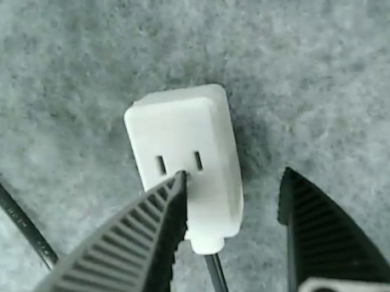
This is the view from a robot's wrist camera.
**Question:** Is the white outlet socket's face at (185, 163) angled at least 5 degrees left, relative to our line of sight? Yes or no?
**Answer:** yes

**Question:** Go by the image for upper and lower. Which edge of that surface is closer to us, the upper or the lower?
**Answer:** the upper edge

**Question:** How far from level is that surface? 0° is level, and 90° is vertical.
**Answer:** 0 degrees

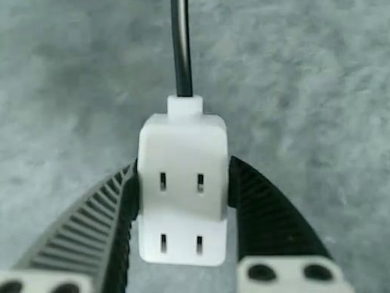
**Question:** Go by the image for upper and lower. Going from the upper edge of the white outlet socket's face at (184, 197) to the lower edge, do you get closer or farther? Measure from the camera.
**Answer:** farther

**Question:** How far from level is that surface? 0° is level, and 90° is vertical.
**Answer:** 4 degrees

